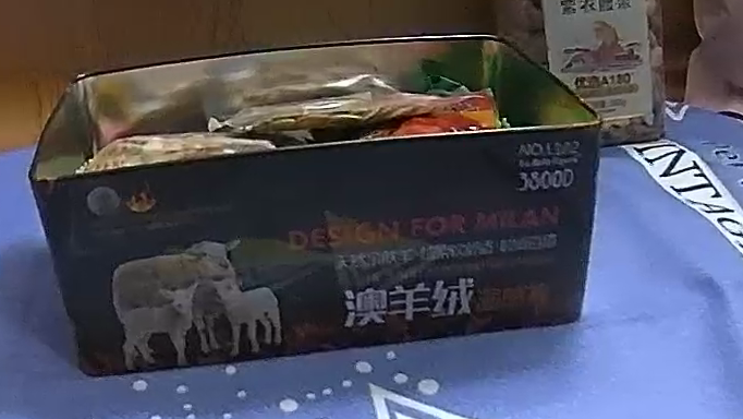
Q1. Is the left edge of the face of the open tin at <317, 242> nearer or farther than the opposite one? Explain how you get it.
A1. Normal (right, down, forward): x=0.20, y=0.43, z=-0.88
Result: nearer

